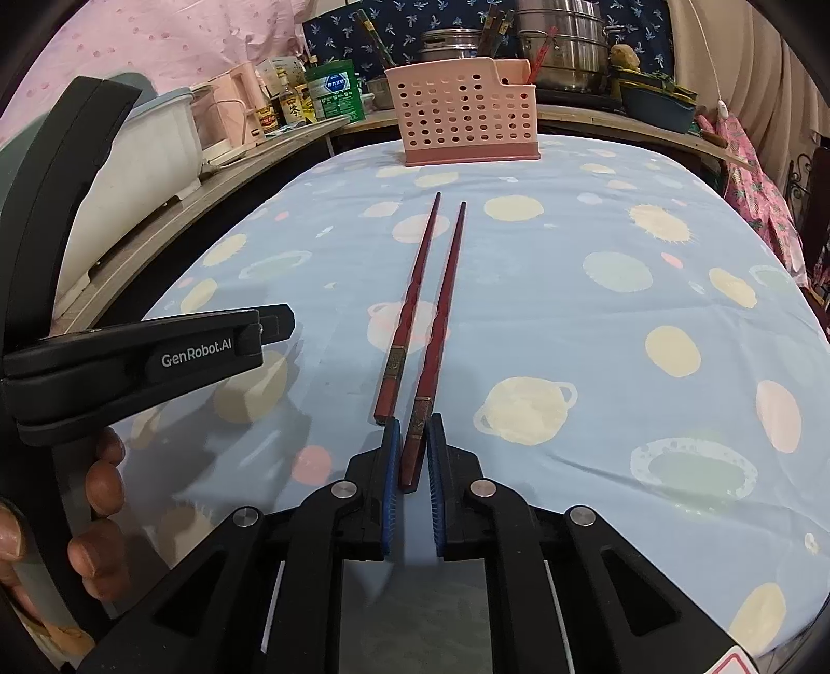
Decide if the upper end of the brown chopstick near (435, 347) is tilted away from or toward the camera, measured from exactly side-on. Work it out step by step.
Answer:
Ends: upper (463, 202); lower (404, 492)
Axis, lower to upper (right, down, forward): x=0.19, y=-0.73, z=0.66
Result: Away.
